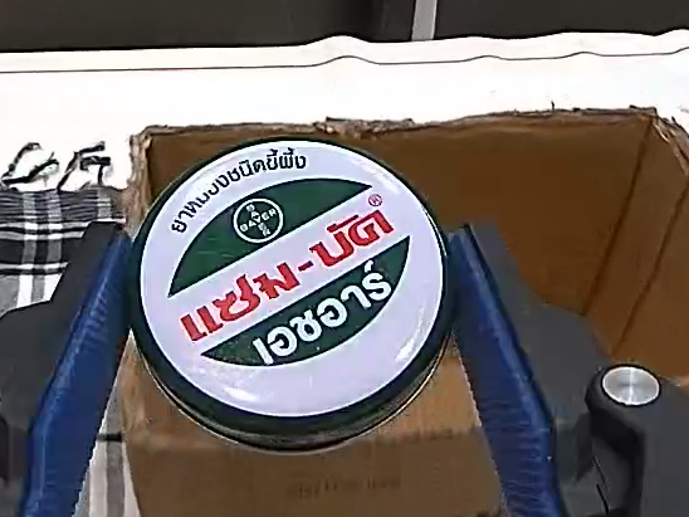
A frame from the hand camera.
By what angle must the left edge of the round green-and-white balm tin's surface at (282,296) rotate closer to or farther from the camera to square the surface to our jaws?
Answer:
Turn it 4° closer to the camera
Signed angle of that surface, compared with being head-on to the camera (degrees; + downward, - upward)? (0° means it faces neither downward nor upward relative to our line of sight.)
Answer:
-20
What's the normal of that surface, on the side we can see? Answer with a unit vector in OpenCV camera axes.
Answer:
(0.01, -0.38, -0.93)
